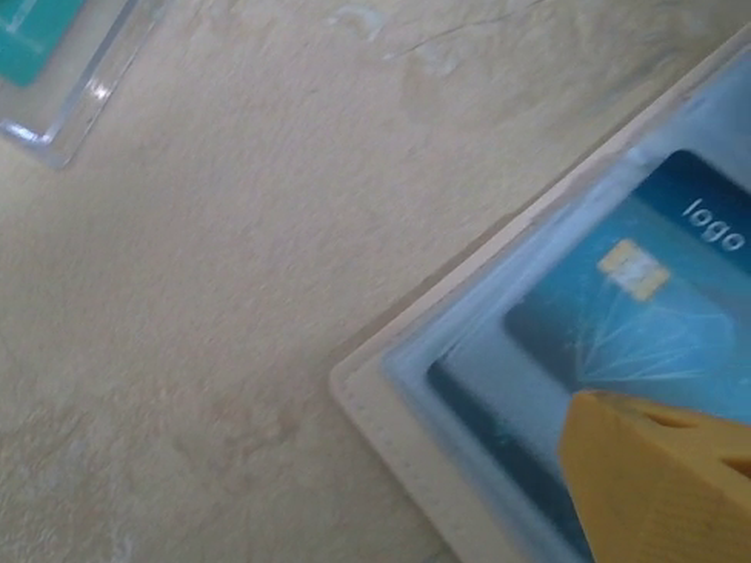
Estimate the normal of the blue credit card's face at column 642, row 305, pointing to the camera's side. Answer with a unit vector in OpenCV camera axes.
(-0.11, -0.09, -0.99)
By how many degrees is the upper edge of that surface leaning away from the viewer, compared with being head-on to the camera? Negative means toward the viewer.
4
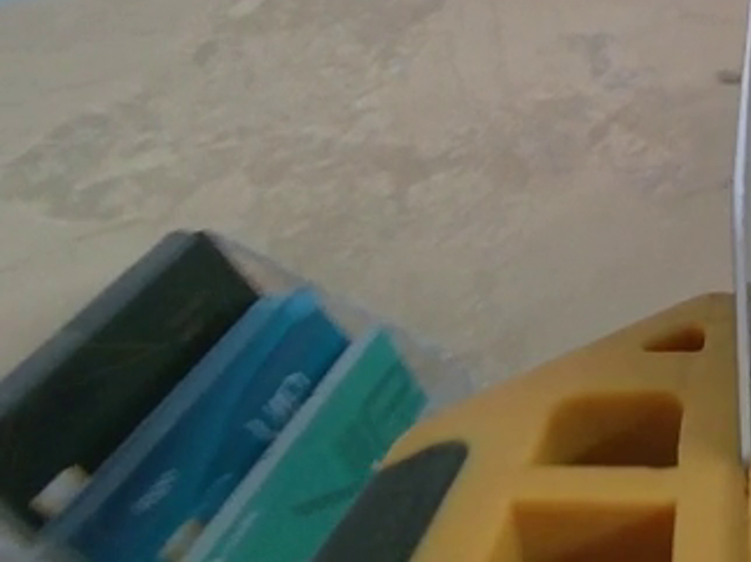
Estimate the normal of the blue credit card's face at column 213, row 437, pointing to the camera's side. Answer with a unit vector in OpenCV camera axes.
(0.58, -0.14, -0.80)
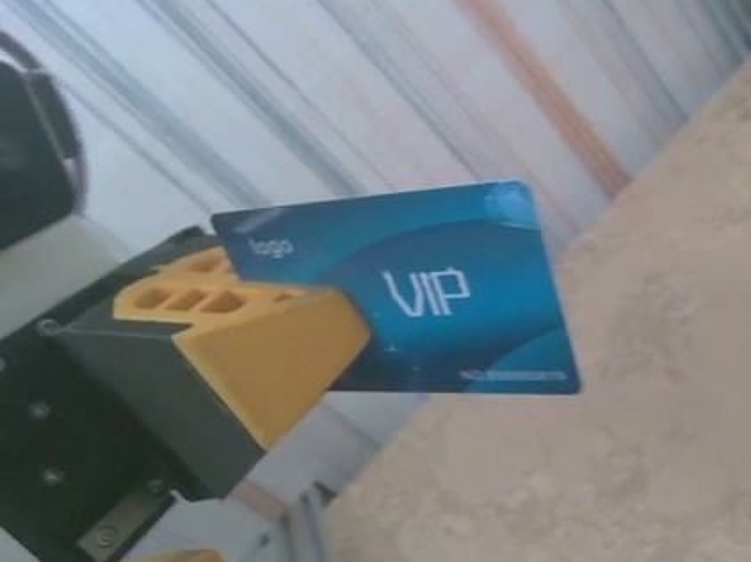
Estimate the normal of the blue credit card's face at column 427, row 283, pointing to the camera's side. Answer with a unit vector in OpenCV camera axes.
(-0.53, 0.45, -0.72)
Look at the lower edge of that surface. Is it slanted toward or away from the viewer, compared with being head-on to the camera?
Away
